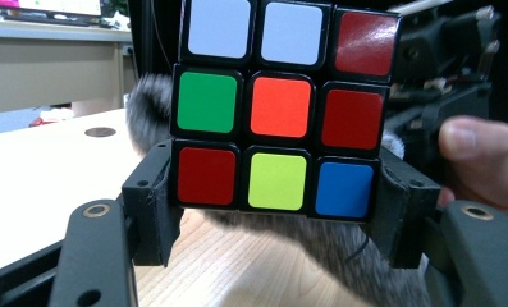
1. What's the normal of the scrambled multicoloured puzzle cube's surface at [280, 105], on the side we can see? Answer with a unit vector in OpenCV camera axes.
[0.01, 0.13, -0.99]
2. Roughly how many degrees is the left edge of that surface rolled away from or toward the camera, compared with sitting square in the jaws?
Away by 3 deg
